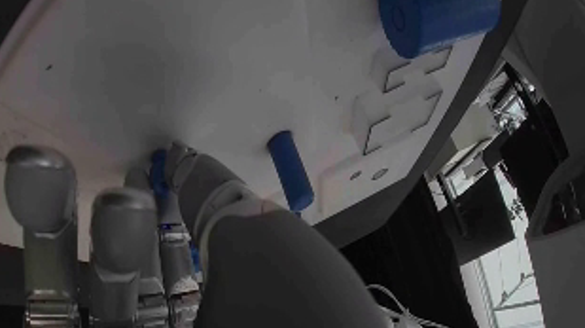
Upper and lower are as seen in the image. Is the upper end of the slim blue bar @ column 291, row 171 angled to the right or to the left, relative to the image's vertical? Left.
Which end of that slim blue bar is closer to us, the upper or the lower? Lower.
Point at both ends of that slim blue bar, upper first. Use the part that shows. column 276, row 134 and column 305, row 207
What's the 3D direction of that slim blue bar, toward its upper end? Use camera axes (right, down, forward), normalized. x=-0.42, y=-0.84, z=0.35
